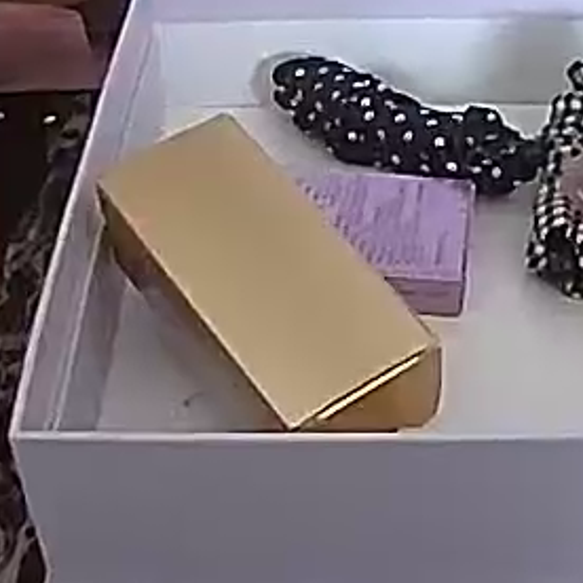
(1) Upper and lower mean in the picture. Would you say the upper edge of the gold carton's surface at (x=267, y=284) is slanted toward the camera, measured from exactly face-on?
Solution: no
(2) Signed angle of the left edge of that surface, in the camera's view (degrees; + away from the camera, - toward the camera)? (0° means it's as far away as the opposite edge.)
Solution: 7
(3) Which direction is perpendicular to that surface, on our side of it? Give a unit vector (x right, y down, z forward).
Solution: [-0.08, -0.60, -0.80]
